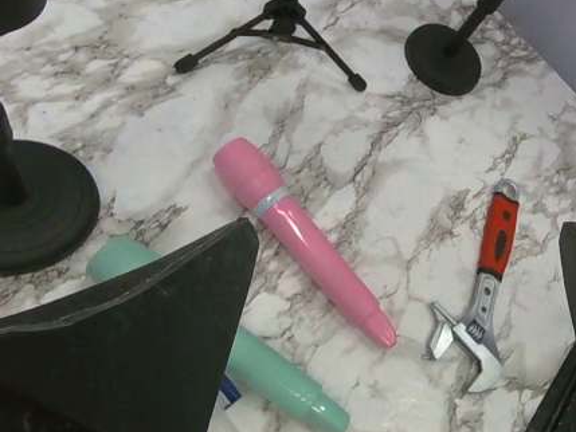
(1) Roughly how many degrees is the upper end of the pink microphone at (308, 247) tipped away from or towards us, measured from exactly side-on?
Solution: 1 deg away
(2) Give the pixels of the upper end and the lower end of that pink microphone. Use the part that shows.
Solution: (223, 146) and (393, 345)
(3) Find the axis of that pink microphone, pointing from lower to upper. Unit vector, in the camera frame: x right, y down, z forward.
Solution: (-0.64, -0.77, 0.08)
